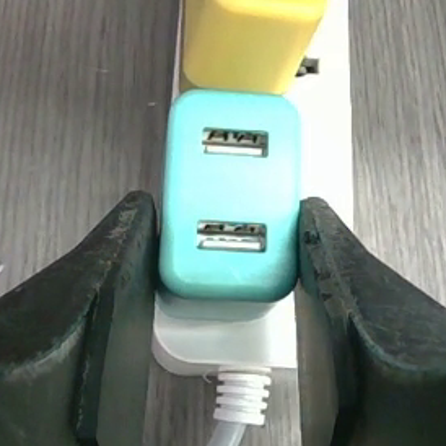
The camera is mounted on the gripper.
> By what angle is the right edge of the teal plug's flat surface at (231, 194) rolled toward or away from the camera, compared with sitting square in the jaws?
6° away
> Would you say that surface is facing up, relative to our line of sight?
yes
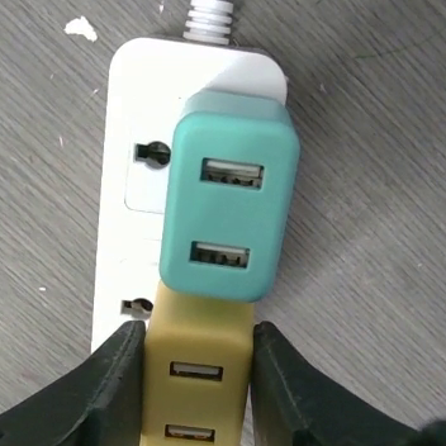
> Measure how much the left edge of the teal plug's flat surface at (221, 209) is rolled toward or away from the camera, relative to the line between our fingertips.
3° away
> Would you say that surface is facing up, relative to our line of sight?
no
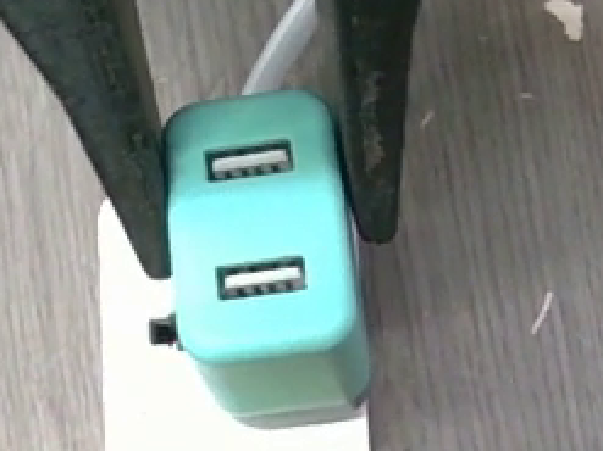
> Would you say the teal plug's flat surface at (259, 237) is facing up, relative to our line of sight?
yes
